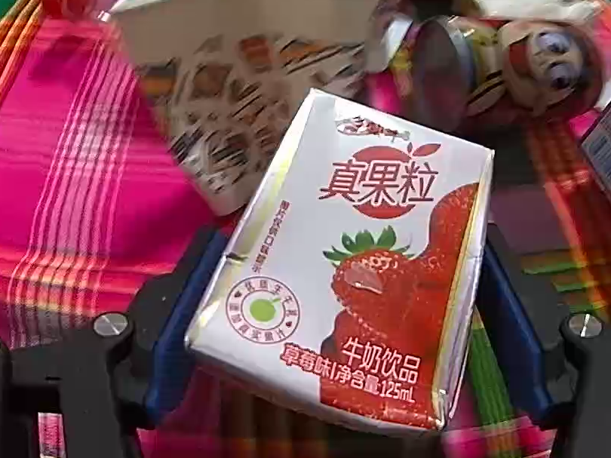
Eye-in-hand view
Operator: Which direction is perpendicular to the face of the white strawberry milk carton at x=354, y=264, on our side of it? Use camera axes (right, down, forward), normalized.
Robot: x=0.04, y=-0.44, z=-0.90
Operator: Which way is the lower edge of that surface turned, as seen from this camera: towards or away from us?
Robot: Towards
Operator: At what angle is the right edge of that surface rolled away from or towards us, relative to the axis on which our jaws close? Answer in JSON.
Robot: {"direction": "away", "degrees": 5}
